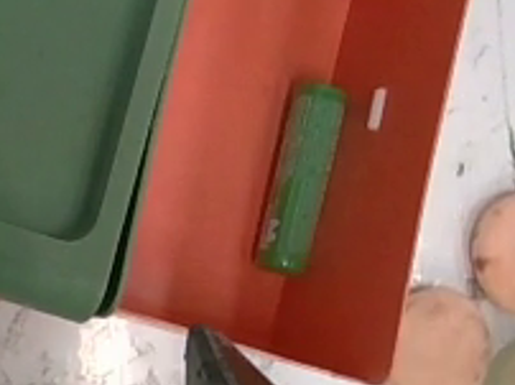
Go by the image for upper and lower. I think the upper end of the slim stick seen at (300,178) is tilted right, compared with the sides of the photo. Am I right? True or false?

True.

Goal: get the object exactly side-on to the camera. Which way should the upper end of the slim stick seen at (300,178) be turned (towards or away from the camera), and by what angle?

Turn it 8 degrees towards the camera.

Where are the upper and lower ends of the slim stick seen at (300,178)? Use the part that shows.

(322,83) and (278,273)

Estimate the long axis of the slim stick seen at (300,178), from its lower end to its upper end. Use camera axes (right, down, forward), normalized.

x=0.22, y=-0.97, z=0.12

